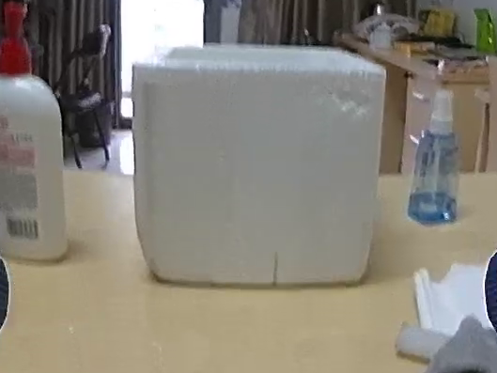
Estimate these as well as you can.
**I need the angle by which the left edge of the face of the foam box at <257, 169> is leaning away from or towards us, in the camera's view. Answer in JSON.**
{"direction": "towards", "degrees": 4}

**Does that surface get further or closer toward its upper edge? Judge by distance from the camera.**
closer

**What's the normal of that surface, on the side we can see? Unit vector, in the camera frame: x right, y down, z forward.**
[0.04, 0.32, -0.95]

